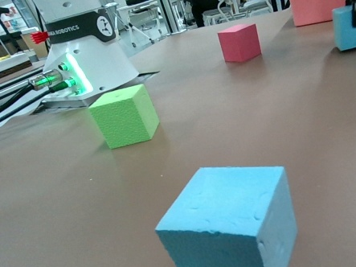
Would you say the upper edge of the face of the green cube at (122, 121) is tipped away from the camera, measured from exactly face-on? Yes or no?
No
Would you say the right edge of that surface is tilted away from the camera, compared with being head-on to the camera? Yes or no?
No
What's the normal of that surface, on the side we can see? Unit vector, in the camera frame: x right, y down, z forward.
[-0.16, 0.41, -0.90]
